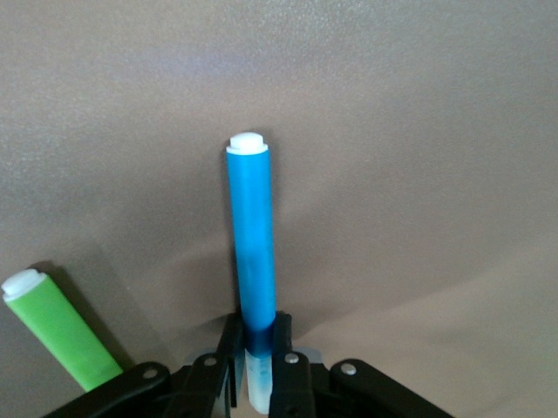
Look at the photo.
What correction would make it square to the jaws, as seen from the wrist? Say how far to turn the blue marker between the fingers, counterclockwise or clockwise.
0°

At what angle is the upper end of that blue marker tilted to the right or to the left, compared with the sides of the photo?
3° to the left

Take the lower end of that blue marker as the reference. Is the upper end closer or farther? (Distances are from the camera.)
closer

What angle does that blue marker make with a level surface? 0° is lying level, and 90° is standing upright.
3°

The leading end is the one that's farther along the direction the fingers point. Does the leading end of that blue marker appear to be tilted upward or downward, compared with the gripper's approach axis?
downward

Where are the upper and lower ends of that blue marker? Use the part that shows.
(248, 132) and (262, 414)

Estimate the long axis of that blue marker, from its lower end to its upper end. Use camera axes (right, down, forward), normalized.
[-0.01, -0.92, -0.38]

